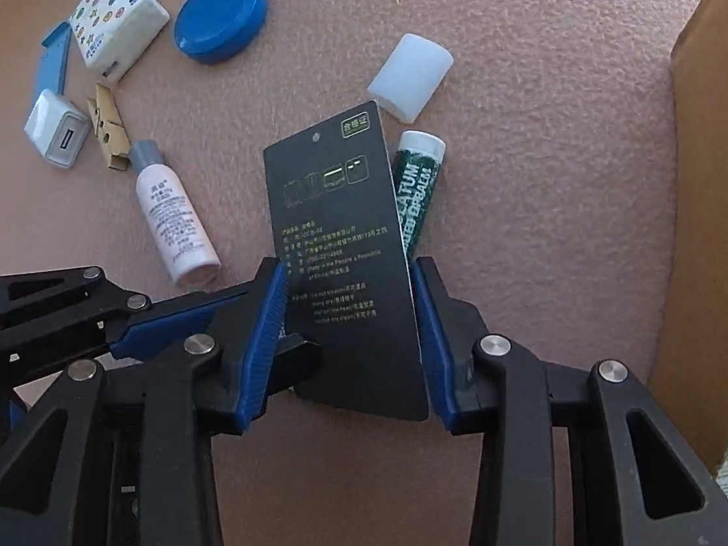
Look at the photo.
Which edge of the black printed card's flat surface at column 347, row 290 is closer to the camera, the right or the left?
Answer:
the right edge
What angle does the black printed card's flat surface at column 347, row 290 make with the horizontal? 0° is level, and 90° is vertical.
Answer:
18 deg
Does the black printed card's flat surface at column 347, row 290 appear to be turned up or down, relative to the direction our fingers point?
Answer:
up
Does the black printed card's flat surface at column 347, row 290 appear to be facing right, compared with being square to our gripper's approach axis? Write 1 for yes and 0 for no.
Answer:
0
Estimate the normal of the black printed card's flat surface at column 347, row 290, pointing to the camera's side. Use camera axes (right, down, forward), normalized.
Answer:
(-0.54, 0.07, -0.84)
